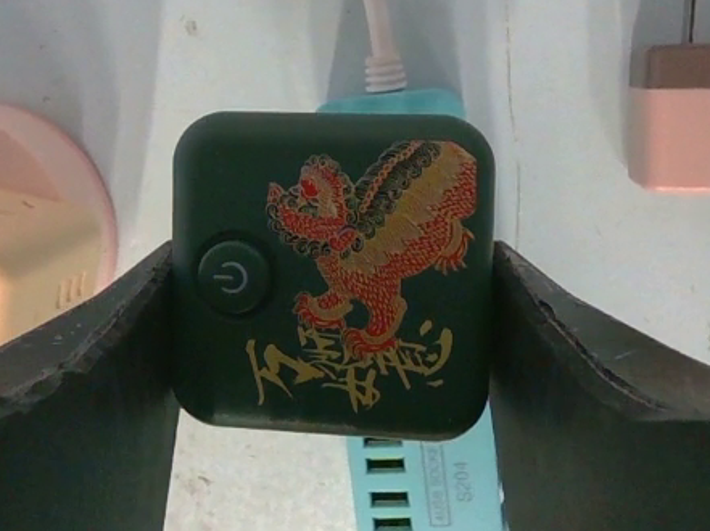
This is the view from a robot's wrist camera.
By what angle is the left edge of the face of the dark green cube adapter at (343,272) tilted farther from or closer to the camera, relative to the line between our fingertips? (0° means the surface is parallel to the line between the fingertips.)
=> farther by 6 deg
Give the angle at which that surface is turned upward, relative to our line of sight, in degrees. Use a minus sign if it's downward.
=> -10
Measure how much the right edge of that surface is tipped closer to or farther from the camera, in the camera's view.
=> closer by 6 deg
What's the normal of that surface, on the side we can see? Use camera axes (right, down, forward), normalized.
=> x=-0.09, y=0.16, z=-0.98
